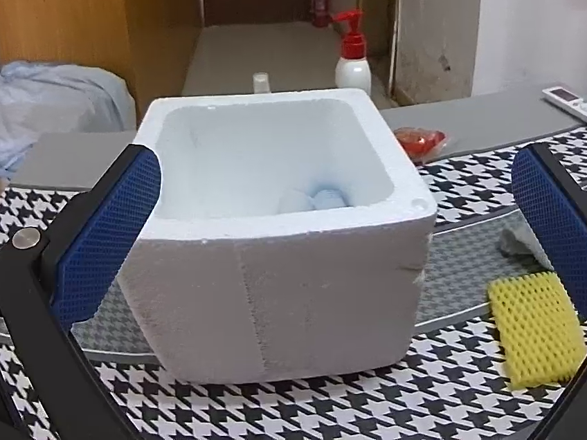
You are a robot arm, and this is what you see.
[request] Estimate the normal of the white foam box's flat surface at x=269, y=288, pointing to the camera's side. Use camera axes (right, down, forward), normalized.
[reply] x=0.11, y=0.65, z=-0.75
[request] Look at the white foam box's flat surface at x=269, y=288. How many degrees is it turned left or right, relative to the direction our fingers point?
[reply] 11° right
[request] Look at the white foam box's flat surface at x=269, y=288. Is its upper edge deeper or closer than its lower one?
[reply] closer
